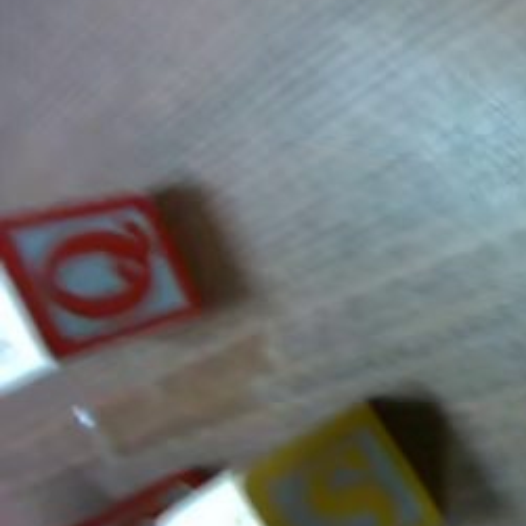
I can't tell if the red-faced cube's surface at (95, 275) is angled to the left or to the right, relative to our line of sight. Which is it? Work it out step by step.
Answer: Normal (right, down, forward): [0.49, -0.27, -0.83]
Result: To the right.
